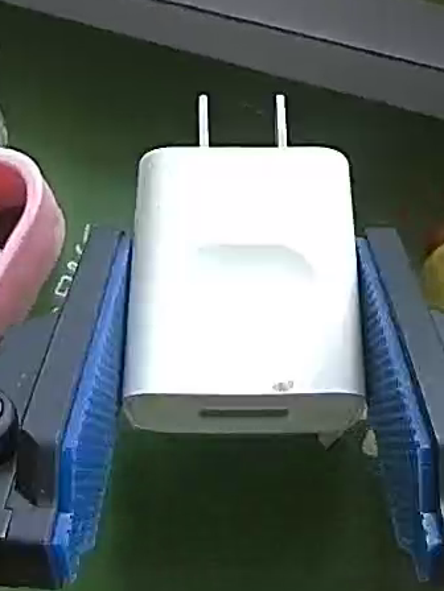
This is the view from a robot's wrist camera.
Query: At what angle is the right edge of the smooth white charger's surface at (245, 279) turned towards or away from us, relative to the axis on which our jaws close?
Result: Away by 2°.
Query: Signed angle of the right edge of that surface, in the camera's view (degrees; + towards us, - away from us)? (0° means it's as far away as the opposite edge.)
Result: -3
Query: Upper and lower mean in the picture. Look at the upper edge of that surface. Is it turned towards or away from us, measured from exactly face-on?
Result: Away.
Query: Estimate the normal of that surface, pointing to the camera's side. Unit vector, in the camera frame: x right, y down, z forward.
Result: (0.02, -0.38, -0.93)
